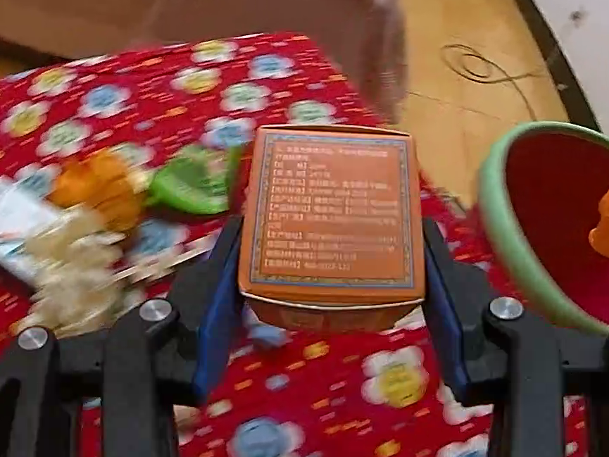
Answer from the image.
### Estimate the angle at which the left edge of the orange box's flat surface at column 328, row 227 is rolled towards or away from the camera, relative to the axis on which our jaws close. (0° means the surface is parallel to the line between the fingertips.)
Towards the camera by 2°

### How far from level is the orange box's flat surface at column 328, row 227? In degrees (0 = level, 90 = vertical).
15°

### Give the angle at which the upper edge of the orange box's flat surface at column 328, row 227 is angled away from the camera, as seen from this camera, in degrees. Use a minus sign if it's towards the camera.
23

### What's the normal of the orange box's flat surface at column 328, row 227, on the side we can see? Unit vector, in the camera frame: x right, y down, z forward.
[-0.02, -0.38, -0.92]

